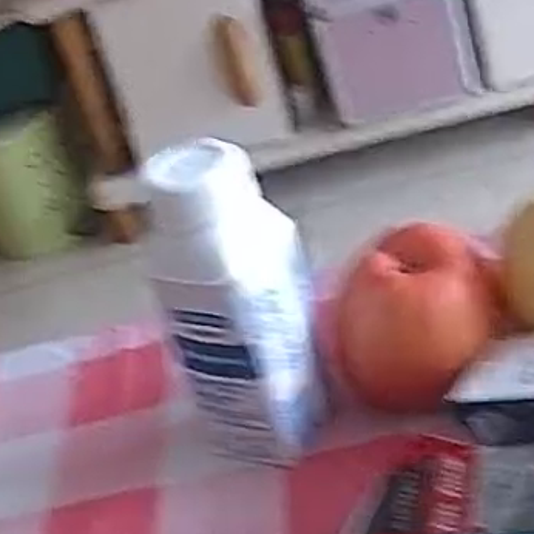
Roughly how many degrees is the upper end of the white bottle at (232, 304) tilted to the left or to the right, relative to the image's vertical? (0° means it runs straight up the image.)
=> 17° to the left
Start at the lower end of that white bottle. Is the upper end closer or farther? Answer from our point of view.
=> closer
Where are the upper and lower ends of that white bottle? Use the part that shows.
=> (183, 142) and (280, 467)
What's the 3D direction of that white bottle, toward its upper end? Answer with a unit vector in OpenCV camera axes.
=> x=-0.24, y=-0.87, z=-0.43
